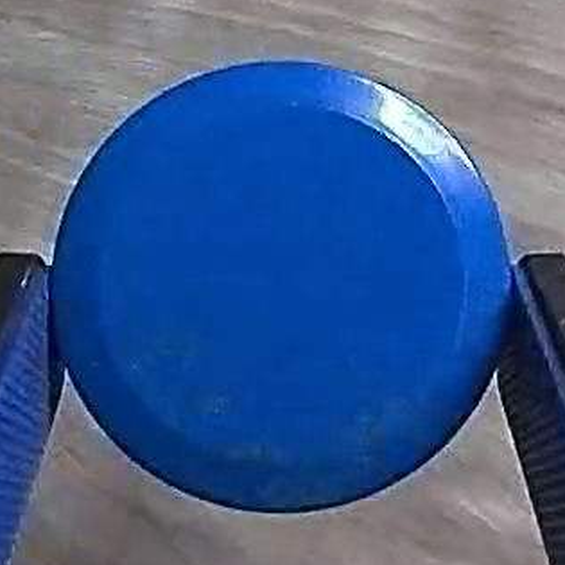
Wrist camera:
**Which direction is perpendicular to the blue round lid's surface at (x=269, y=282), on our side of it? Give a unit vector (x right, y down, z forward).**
(-0.07, 0.02, -1.00)

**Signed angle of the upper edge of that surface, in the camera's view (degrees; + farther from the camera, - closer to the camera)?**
-1

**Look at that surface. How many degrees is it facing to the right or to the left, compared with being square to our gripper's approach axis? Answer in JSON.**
{"direction": "left", "degrees": 6}

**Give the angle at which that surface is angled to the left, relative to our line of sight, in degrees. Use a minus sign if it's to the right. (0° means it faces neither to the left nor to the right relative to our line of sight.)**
5

